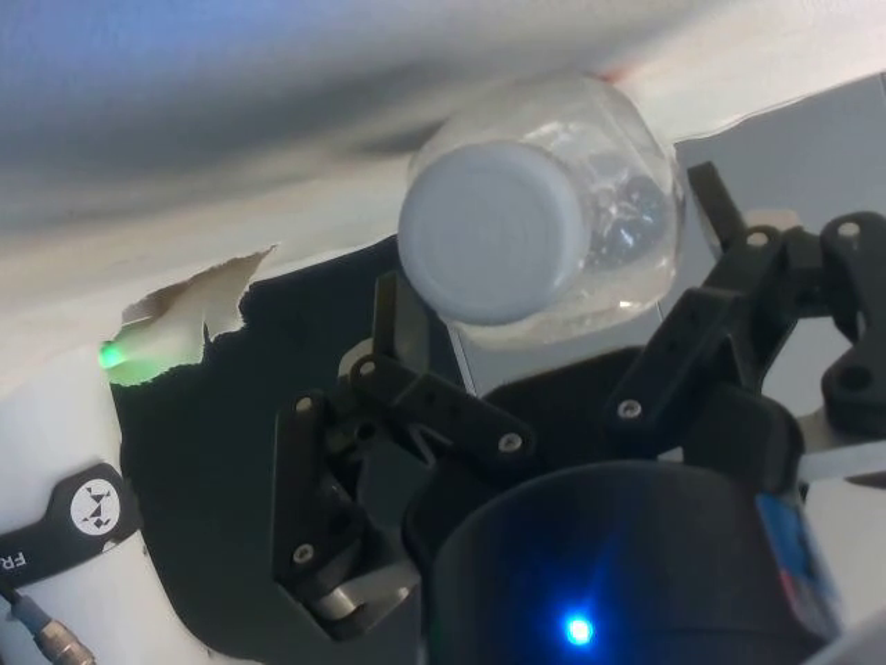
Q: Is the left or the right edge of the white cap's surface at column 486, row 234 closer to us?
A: Right.
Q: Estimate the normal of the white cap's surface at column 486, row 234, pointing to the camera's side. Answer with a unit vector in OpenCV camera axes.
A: [-0.25, 0.17, -0.95]
